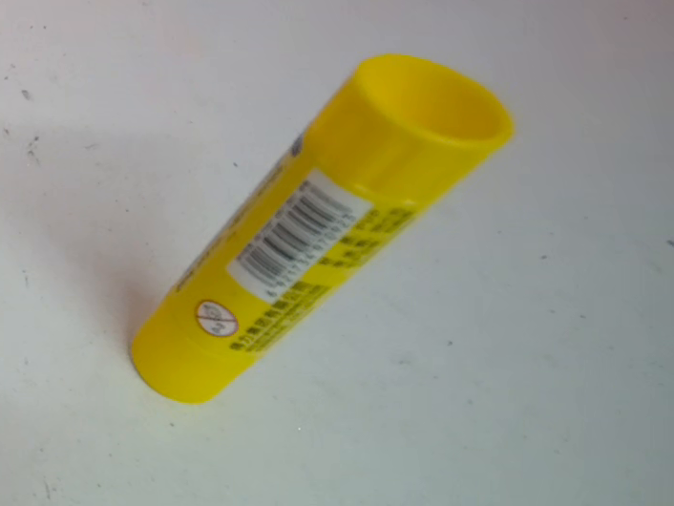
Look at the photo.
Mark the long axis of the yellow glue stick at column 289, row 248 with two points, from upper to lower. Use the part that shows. column 462, row 75 and column 151, row 387
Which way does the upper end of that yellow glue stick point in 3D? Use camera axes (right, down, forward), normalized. x=0.54, y=-0.62, z=-0.56
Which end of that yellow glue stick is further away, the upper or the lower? Lower.
